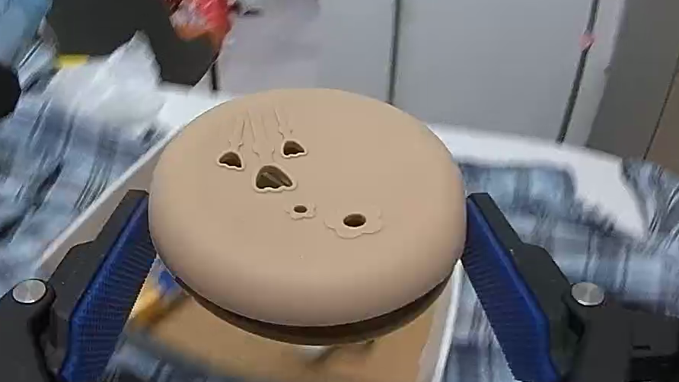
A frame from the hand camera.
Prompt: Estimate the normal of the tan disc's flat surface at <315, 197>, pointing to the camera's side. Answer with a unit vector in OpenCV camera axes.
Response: x=0.06, y=-0.66, z=-0.75

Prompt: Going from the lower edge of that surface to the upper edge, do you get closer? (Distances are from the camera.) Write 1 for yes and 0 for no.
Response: 0

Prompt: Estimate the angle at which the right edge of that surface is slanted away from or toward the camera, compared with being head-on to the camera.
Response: away by 2 degrees

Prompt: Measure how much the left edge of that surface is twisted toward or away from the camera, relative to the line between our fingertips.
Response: 0 degrees

